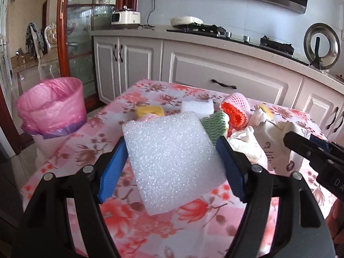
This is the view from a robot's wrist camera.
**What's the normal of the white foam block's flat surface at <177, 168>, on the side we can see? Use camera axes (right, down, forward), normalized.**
(0.23, -0.49, -0.84)

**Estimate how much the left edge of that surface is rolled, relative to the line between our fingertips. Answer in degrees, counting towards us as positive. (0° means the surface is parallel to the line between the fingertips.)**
13

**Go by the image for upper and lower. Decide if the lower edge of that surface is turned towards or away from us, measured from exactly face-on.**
Towards.

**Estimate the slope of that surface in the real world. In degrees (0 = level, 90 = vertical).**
22 deg.

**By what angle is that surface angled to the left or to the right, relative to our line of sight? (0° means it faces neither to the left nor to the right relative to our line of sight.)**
Right by 16 deg.

